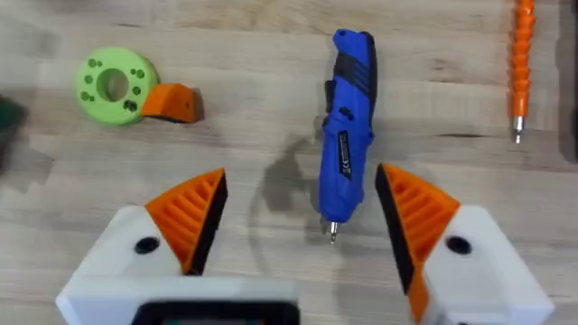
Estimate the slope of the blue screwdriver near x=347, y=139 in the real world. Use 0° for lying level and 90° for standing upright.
3°
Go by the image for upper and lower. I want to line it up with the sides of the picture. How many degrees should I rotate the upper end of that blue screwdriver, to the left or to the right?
Turn it left by 8°
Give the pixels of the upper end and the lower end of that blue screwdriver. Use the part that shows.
x=362, y=30 and x=332, y=243
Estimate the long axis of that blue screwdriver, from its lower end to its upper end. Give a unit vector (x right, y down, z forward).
[0.14, -0.99, 0.01]
